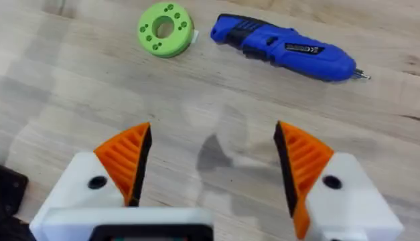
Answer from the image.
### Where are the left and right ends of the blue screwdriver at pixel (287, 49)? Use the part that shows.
(214, 22) and (369, 79)

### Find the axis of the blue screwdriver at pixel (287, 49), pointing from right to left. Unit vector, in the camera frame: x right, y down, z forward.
[-0.89, -0.41, 0.20]

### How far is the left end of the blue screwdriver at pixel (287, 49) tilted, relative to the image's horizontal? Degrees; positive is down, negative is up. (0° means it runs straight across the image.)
-20

